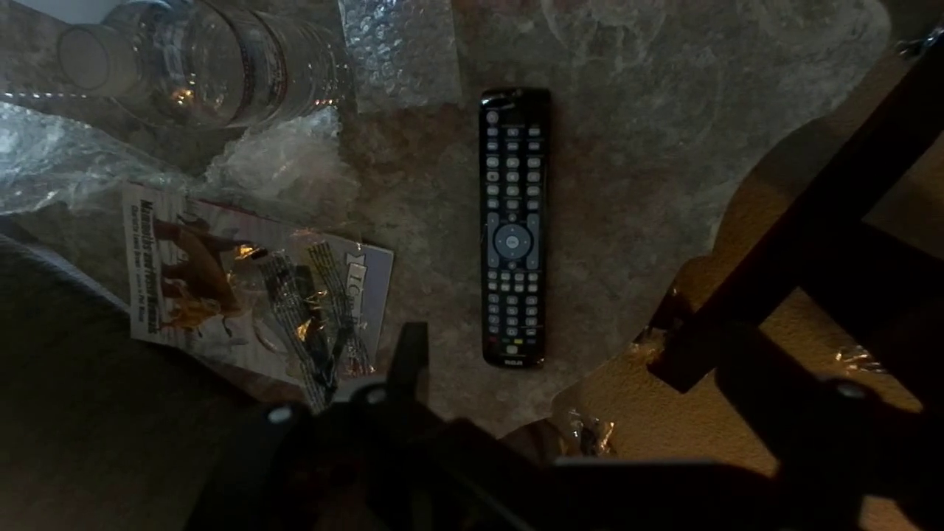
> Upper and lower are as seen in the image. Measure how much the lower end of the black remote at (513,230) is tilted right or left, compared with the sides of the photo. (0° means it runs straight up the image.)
0 degrees
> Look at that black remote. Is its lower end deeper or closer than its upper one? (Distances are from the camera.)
deeper
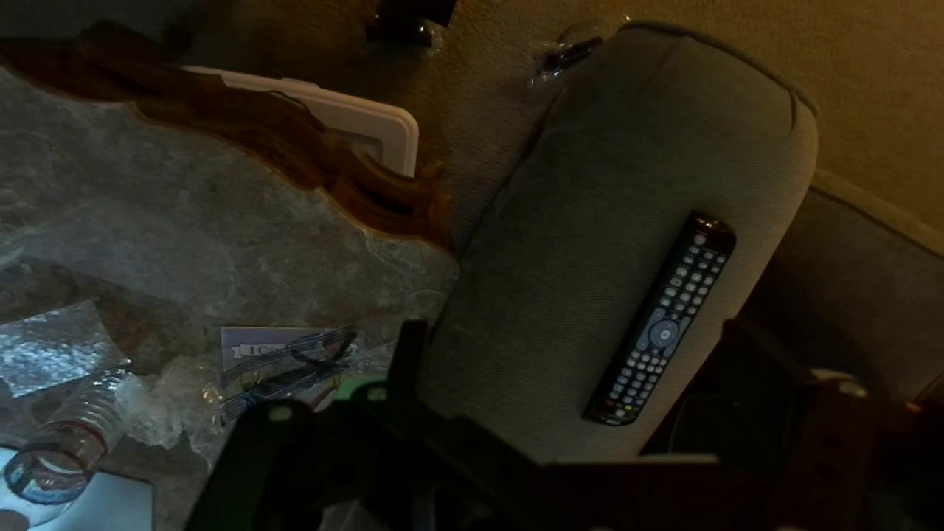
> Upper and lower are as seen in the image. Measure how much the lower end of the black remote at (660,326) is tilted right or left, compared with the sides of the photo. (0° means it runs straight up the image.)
left by 29 degrees
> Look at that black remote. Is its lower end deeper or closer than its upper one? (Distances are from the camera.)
deeper
